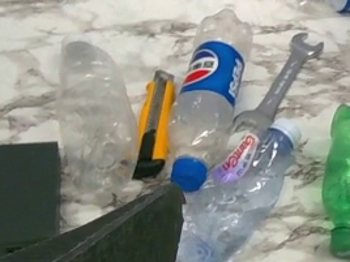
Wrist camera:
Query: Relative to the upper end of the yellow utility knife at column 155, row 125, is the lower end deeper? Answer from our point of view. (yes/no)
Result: no
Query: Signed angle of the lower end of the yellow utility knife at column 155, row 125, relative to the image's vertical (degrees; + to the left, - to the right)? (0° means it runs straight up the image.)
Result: 8
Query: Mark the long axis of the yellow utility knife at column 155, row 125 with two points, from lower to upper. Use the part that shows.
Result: column 148, row 180 and column 163, row 71
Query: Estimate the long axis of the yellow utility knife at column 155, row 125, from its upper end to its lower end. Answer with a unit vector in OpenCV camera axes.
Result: x=-0.07, y=0.72, z=-0.69
